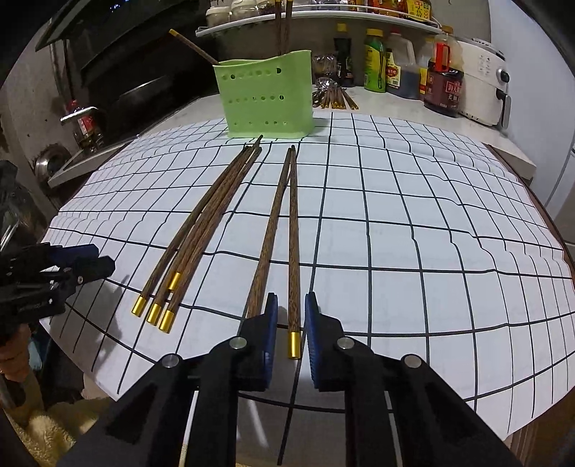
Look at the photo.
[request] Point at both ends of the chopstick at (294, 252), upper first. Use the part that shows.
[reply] (293, 145) and (294, 359)
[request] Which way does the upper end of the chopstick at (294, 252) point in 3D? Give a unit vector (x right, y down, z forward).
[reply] (0.01, -0.73, 0.68)
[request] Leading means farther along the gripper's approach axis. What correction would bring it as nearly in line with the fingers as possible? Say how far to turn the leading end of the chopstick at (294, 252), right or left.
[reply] 0°
